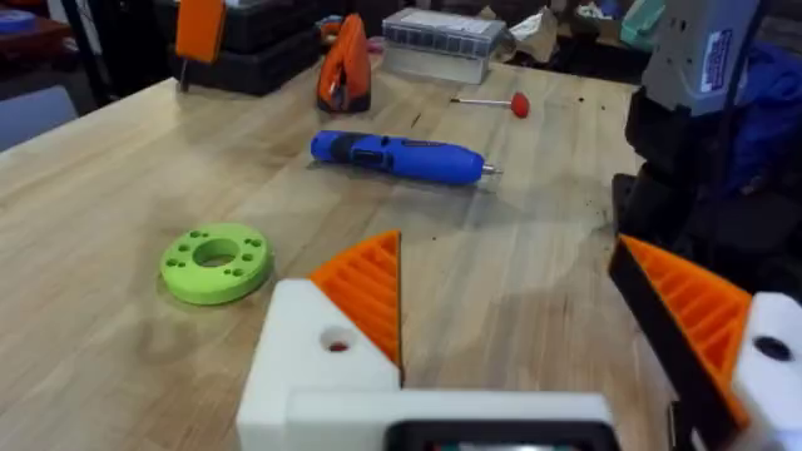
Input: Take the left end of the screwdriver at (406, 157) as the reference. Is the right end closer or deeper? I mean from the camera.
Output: closer
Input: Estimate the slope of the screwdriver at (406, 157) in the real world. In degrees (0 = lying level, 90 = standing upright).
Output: 2 degrees
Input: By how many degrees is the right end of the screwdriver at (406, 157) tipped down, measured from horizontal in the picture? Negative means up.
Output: 9
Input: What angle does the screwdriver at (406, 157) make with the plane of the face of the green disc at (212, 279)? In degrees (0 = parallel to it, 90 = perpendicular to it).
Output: 1 degree
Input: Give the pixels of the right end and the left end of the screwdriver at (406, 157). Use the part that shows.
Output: (500, 172) and (311, 141)
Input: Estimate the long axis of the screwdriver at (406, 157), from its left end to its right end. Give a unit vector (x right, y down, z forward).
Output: [0.96, 0.19, -0.19]
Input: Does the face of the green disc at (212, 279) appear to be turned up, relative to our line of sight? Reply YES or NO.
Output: YES
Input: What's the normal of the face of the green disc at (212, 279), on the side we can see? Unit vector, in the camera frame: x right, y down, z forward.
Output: [0.05, -0.78, -0.62]
